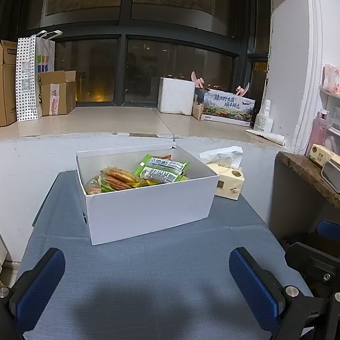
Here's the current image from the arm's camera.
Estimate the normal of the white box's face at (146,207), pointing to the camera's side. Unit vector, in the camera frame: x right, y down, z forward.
x=0.47, y=0.45, z=-0.76
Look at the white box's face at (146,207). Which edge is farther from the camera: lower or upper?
lower
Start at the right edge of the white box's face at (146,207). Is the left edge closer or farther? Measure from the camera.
closer
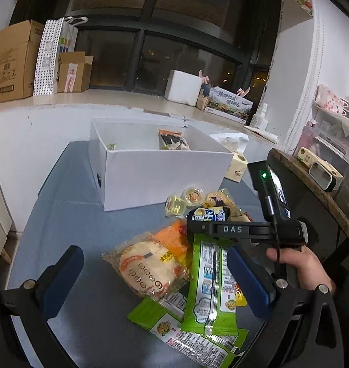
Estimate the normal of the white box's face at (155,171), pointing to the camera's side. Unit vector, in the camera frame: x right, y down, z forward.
x=0.48, y=0.59, z=-0.65
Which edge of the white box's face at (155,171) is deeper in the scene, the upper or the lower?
lower
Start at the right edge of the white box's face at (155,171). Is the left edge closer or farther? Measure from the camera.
closer
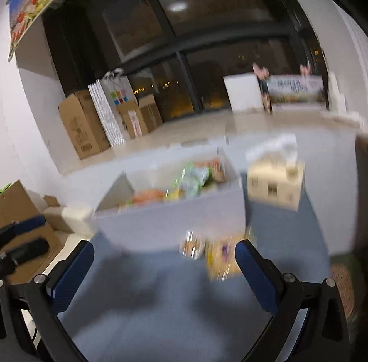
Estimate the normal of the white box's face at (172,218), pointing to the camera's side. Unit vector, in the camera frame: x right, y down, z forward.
x=-0.01, y=0.47, z=-0.88
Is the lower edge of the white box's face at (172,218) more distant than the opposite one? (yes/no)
yes
